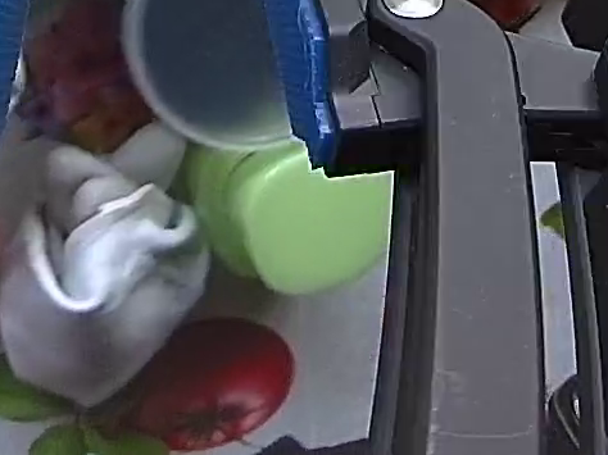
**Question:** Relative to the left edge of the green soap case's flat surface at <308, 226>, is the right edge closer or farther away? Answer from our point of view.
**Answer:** farther away

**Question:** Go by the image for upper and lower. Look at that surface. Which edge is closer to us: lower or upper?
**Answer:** upper

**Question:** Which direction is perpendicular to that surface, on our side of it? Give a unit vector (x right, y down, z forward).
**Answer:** x=0.40, y=0.32, z=-0.86

